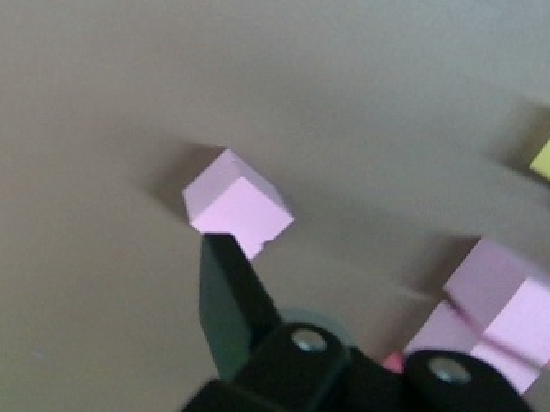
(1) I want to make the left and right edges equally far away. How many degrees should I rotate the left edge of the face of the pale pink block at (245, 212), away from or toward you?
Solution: Turn it 12 degrees away from me
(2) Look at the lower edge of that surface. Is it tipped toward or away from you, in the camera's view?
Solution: Away
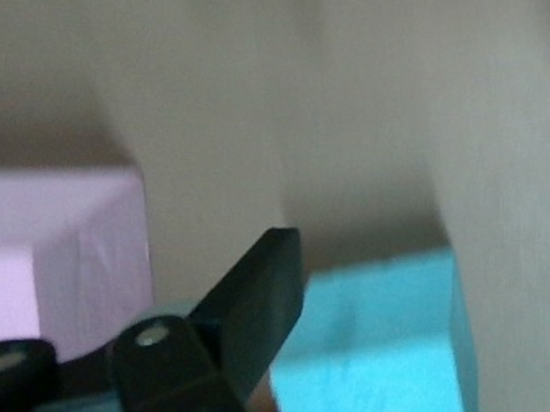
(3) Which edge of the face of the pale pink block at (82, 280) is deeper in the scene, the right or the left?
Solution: Right
